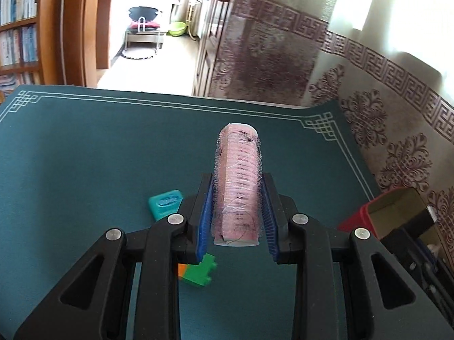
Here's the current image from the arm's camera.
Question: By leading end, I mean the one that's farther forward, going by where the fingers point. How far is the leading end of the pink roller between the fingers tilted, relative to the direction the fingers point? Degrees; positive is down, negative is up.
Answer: -45

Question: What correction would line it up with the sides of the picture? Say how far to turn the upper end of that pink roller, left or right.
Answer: Turn it left by 2 degrees.

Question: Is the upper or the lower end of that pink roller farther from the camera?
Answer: The upper end.

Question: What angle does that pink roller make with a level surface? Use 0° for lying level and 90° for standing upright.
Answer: 21 degrees.

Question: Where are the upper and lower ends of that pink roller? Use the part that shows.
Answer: (239,123) and (235,246)

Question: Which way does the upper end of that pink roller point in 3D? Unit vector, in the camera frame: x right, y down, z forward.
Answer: (0.05, -0.95, 0.31)

